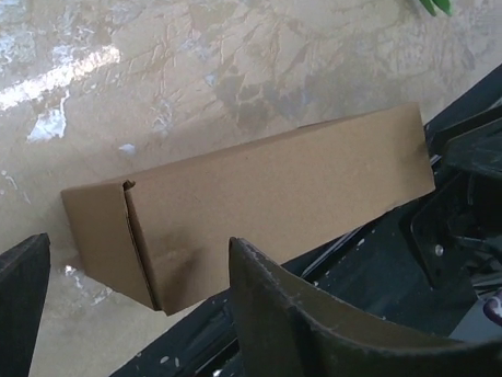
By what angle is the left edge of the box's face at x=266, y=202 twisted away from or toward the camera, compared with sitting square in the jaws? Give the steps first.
Normal (right, down, forward): [0.62, -0.03, -0.79]
Line between the fingertips: [0.98, 0.00, 0.22]
Result: toward the camera by 25 deg
